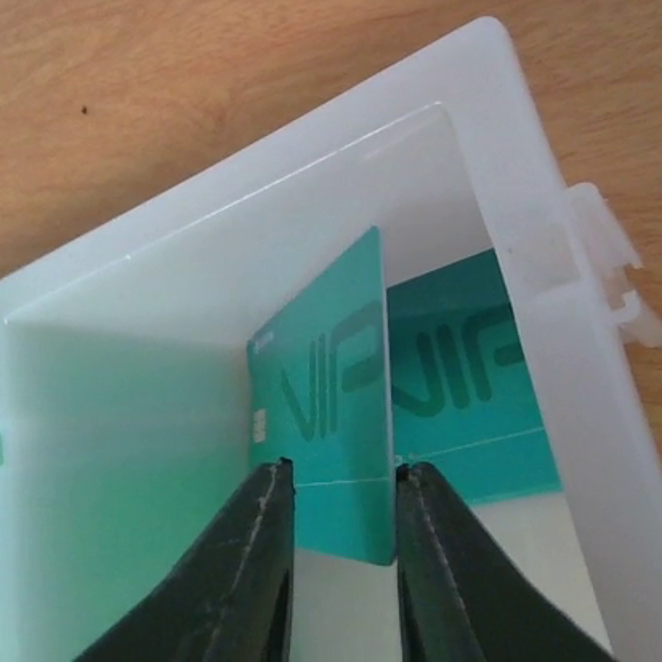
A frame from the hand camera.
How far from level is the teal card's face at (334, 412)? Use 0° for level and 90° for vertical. 36 deg.
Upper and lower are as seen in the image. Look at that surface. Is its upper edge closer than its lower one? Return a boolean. False
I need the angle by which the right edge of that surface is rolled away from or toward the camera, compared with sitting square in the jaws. 66 deg toward the camera.
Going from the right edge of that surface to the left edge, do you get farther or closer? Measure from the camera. Farther.
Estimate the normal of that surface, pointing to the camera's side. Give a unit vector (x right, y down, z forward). (-0.92, -0.13, -0.37)
